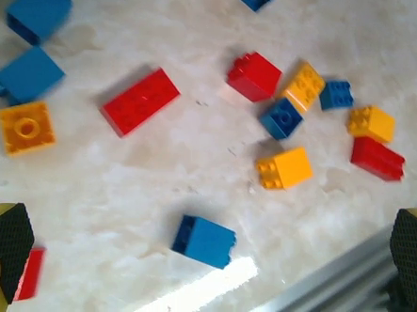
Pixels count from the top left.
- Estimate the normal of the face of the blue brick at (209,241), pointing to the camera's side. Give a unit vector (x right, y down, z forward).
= (0.43, -0.07, -0.90)
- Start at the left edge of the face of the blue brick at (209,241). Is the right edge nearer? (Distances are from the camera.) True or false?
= False
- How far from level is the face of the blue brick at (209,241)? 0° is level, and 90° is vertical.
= 1 degree
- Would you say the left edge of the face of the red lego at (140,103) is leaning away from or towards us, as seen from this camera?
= Towards
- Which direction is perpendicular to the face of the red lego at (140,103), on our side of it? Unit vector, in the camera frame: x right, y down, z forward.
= (0.40, -0.11, -0.91)
